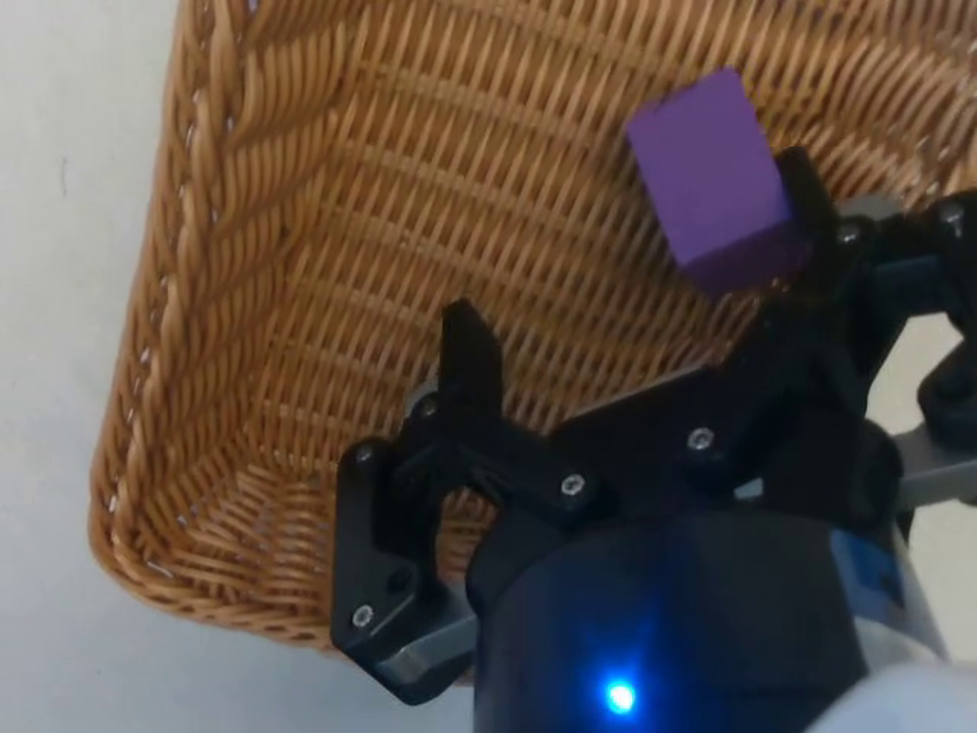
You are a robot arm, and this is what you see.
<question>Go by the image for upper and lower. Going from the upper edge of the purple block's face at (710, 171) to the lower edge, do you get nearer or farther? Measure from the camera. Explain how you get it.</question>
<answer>Normal (right, down, forward): [-0.40, -0.07, -0.91]
Result: nearer</answer>
